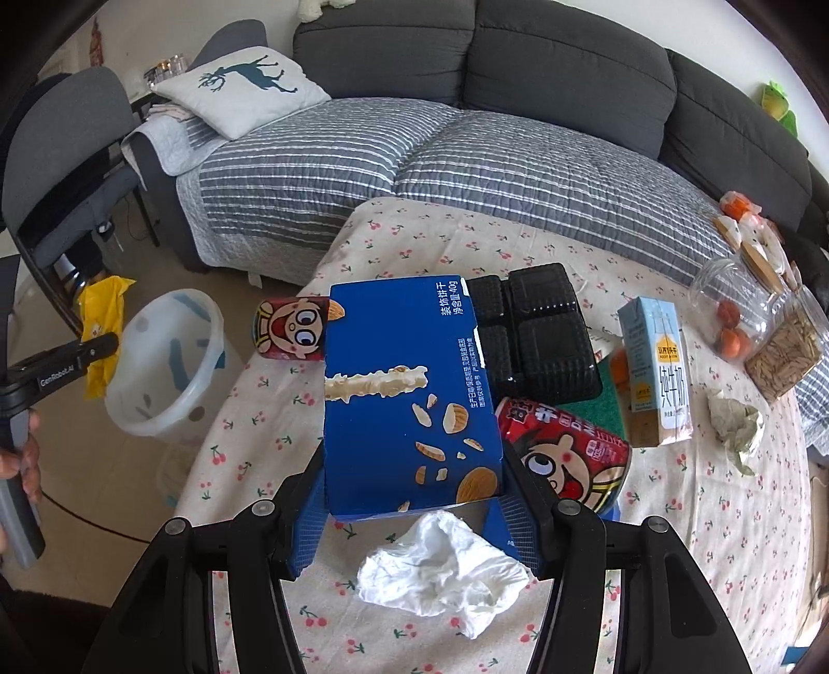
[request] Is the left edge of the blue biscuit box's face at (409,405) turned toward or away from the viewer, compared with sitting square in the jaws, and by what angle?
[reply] Toward the viewer by 1 deg
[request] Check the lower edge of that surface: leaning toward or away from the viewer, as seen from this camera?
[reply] Toward the viewer
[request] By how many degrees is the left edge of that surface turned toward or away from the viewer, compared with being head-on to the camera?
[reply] 0 deg
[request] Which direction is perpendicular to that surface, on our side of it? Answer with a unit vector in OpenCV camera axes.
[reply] x=0.02, y=-0.48, z=-0.88
